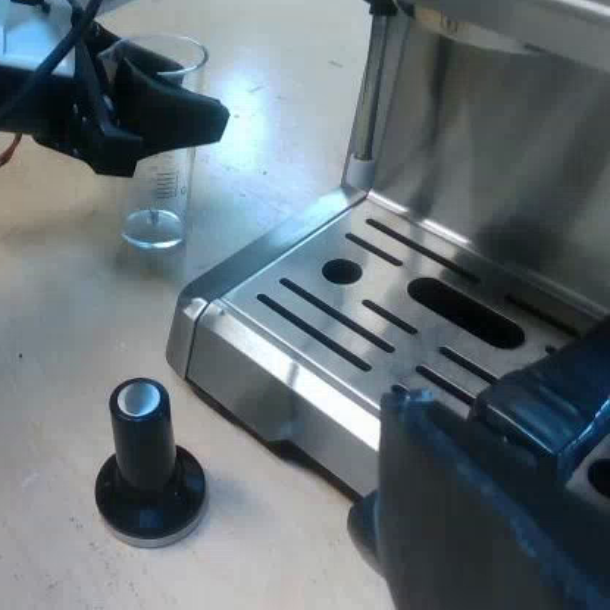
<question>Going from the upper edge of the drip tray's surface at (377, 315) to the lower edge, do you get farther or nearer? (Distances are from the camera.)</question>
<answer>nearer</answer>
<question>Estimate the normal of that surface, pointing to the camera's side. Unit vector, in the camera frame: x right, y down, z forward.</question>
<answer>[0.05, -0.72, -0.70]</answer>
